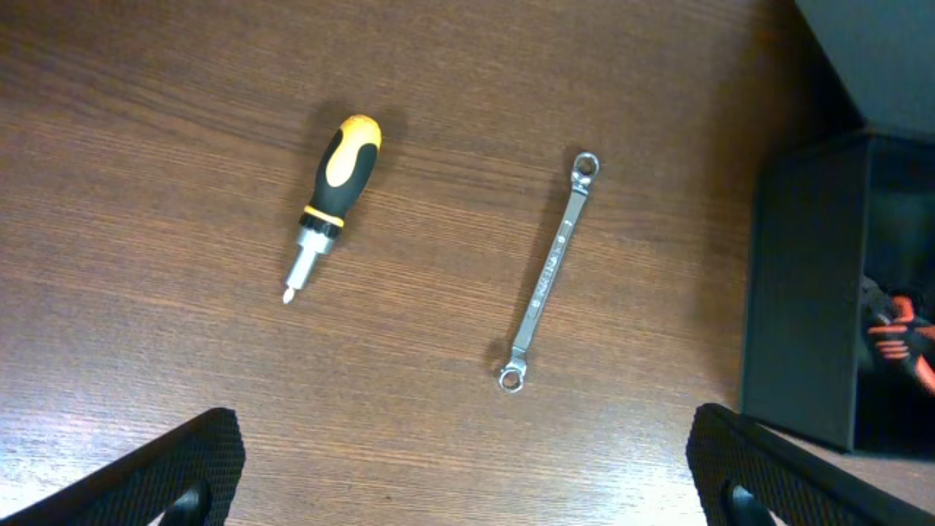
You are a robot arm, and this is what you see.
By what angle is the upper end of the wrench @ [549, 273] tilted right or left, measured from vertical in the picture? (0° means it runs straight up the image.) 21 deg right
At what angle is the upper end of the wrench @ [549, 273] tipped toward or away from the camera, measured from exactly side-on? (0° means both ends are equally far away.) 5 deg away
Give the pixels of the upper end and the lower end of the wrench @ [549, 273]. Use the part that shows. [594, 154] and [504, 390]
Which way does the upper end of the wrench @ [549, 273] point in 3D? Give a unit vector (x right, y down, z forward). x=0.36, y=-0.93, z=0.05
